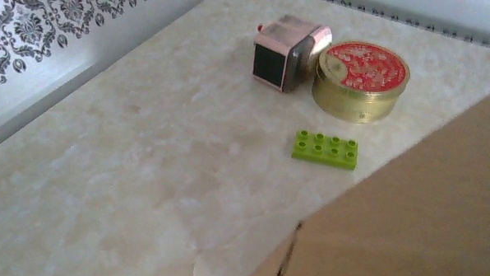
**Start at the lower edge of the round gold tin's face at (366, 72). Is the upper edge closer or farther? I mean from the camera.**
Farther.

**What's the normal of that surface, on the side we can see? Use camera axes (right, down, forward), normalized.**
[0.04, -0.69, -0.72]

